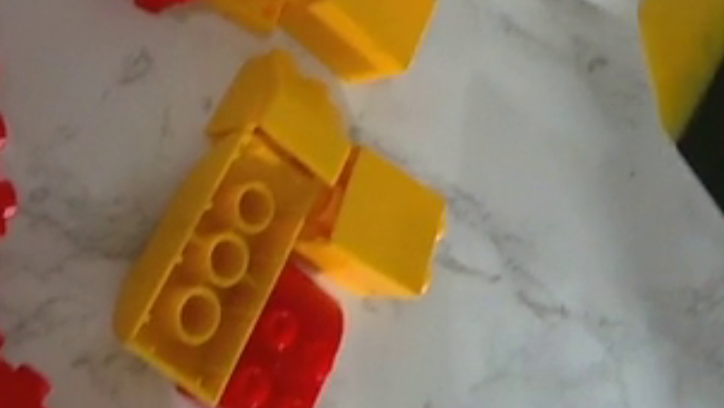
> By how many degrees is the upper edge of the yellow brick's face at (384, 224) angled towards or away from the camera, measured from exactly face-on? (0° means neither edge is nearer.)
away from the camera by 4 degrees
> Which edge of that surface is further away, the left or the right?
the right edge
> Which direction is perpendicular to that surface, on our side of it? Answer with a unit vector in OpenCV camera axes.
[0.63, -0.06, -0.77]
